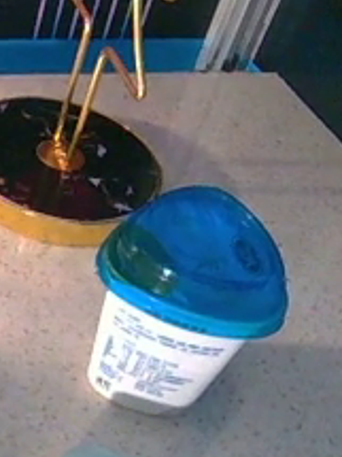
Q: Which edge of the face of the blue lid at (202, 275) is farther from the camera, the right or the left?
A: Right.
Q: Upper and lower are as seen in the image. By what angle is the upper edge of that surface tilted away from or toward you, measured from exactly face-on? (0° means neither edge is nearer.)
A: Away by 44°.
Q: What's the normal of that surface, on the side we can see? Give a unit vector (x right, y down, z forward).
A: (0.30, -0.70, -0.65)
